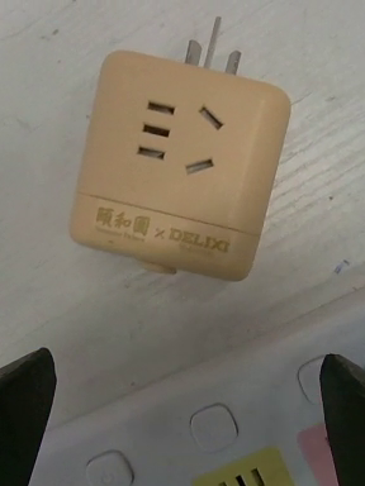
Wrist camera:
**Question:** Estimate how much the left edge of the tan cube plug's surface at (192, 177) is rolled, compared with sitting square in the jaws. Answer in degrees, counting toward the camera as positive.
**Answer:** -1

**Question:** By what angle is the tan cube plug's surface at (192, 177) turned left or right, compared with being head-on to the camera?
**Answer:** left by 3 degrees

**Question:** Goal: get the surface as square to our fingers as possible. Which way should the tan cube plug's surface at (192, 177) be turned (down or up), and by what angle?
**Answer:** turn it down by 45 degrees

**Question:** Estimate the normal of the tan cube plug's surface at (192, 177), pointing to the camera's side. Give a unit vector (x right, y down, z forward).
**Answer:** (-0.07, -0.03, -1.00)

